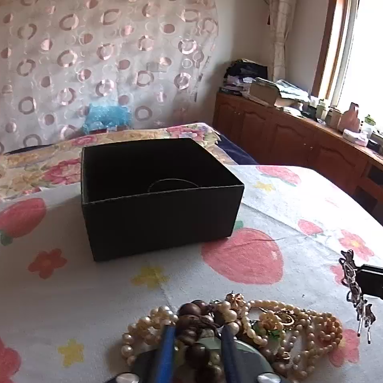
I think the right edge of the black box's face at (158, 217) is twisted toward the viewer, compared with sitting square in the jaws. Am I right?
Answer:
no
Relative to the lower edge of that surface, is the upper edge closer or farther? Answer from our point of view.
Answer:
closer
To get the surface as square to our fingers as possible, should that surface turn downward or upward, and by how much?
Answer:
turn it upward by 36°
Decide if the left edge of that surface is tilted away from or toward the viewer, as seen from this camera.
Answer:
toward the viewer
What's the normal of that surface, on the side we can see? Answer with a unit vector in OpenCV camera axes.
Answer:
[0.37, 0.50, -0.79]
